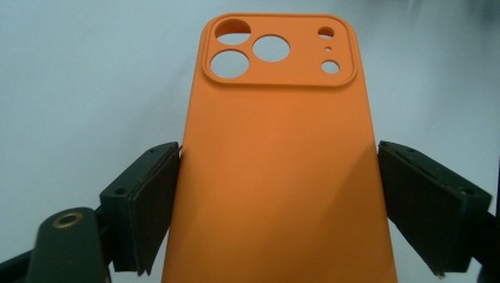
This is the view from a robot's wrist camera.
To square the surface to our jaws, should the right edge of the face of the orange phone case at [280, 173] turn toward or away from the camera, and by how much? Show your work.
Normal (right, down, forward): (-0.01, -0.38, -0.92)
Line between the fingertips: (1.00, 0.00, 0.00)
Result: 0°

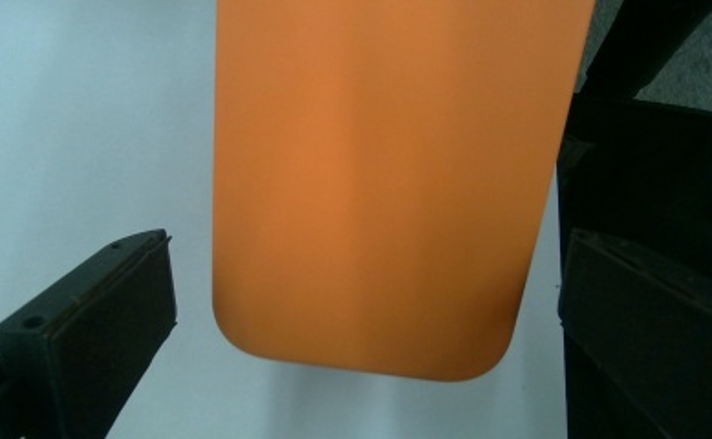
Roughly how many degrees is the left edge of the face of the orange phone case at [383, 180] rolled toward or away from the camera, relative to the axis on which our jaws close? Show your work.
Normal (right, down, forward): (-0.03, 0.24, -0.97)
Line between the fingertips: (1.00, 0.00, 0.08)
Result: away by 6°

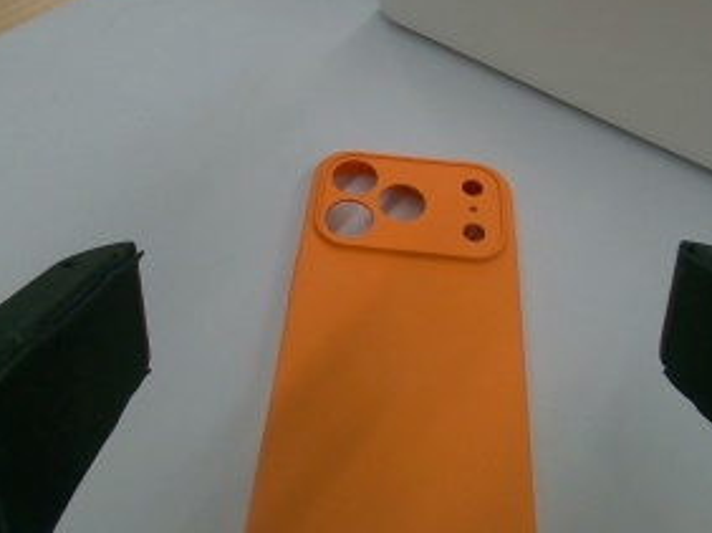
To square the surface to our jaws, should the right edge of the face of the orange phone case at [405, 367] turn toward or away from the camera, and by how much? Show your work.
Normal (right, down, forward): (0.03, -0.49, -0.87)
Line between the fingertips: (1.00, 0.00, 0.02)
Result: turn it toward the camera by 1°

